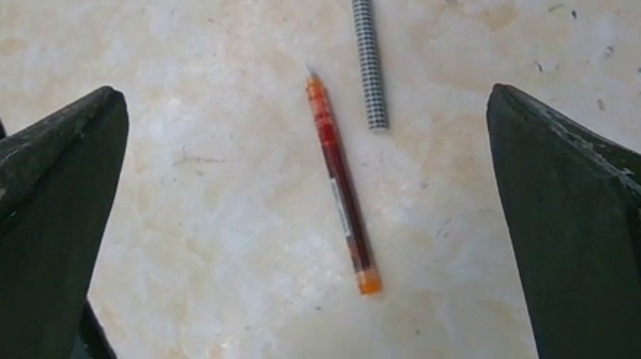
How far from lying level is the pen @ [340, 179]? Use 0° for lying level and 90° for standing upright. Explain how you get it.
Ends: upper [310, 73]; lower [371, 293]
Axis, lower to upper (right, down, forward): (-0.26, -0.95, 0.16)
Up: (-0.28, -0.10, -0.96)
Result: 1°
